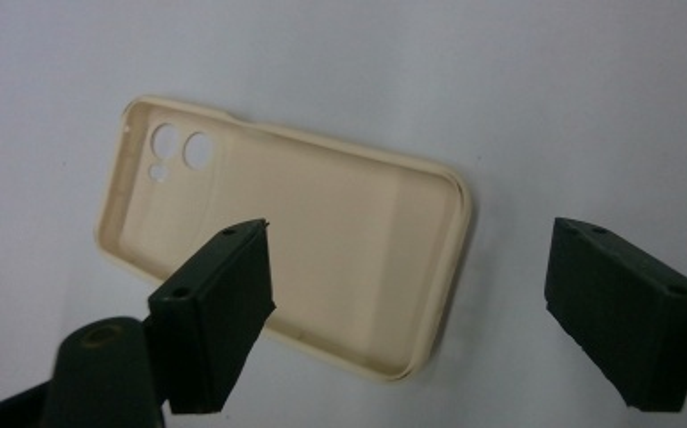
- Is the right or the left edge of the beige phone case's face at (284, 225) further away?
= left
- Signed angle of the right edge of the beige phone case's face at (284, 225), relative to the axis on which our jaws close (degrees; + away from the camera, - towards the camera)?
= -19
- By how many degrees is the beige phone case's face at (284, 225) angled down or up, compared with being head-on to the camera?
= up by 1°
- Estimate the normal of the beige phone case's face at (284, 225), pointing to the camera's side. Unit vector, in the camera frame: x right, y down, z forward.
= x=-0.41, y=-0.05, z=-0.91
